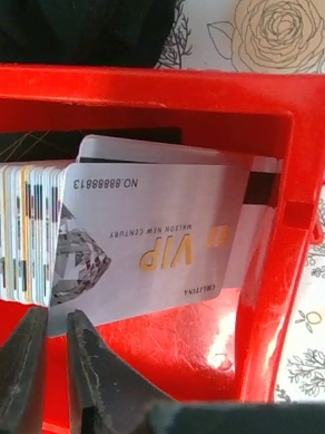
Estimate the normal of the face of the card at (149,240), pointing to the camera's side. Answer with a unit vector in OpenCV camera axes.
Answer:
(0.70, 0.25, -0.67)
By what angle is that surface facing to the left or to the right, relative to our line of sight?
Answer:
Right by 45 degrees.
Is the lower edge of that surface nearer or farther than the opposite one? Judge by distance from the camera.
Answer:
Farther.
